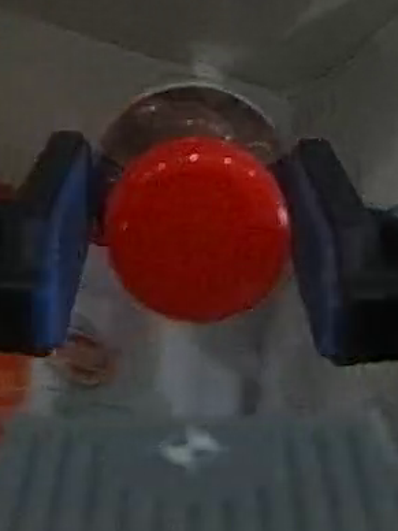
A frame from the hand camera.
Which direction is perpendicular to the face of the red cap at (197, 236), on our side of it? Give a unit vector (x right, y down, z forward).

x=-0.04, y=0.40, z=-0.92

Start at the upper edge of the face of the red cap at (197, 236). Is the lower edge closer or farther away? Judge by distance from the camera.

farther away

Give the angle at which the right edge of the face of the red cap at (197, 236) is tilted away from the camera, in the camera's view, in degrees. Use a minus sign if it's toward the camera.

-3

